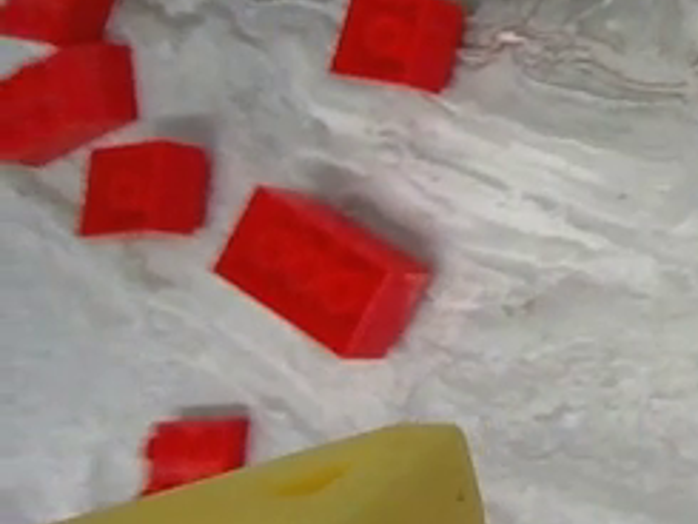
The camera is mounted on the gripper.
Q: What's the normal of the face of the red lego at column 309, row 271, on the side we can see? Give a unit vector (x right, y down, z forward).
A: x=-0.66, y=-0.06, z=-0.75
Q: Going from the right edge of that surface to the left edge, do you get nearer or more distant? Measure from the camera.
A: more distant
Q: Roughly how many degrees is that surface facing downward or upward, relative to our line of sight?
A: 5° up
